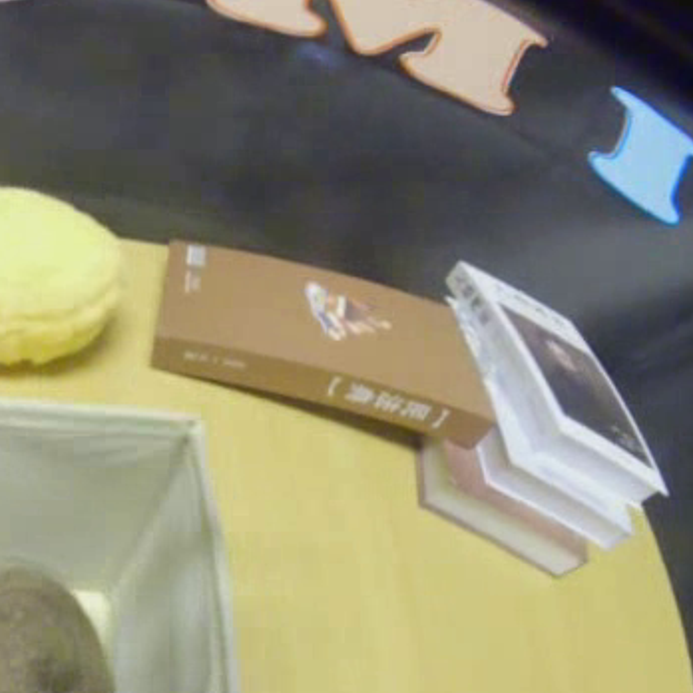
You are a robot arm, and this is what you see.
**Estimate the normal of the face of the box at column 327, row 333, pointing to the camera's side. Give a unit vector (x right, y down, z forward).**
x=0.34, y=-0.76, z=-0.56

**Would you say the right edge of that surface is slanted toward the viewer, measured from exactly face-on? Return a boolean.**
False

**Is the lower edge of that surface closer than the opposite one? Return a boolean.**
True

